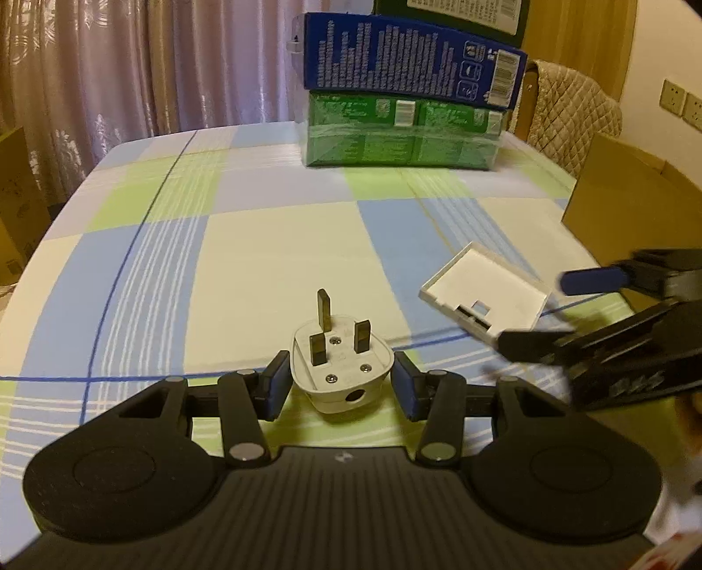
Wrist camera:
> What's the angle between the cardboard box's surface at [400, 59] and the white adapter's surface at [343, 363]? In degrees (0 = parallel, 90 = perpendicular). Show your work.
Normal (right, down, forward): [0.22, 0.71, -0.67]
Other normal: [0.08, -0.75, -0.65]
Result: 85°.
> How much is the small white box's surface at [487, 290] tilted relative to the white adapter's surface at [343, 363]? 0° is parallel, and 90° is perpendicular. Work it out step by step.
Normal (right, down, forward): [0.06, -0.70, -0.71]
Other normal: [0.08, -0.75, -0.65]
Result: 5°.
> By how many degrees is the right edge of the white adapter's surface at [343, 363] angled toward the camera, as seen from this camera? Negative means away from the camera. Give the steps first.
Normal (right, down, forward): [0.08, -0.75, -0.65]
Result: -4
